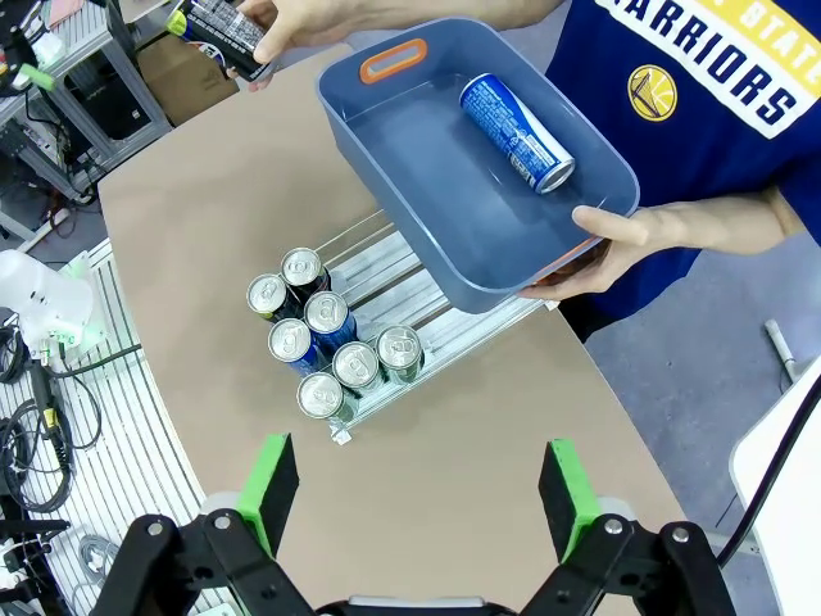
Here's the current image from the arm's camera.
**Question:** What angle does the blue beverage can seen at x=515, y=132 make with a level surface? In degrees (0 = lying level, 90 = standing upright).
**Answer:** 1°

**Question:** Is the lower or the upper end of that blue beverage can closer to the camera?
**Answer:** the lower end

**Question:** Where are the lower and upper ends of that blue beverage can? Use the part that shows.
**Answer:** x=560, y=184 and x=468, y=83

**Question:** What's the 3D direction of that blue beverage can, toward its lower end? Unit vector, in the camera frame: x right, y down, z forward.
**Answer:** [0.54, 0.80, -0.24]

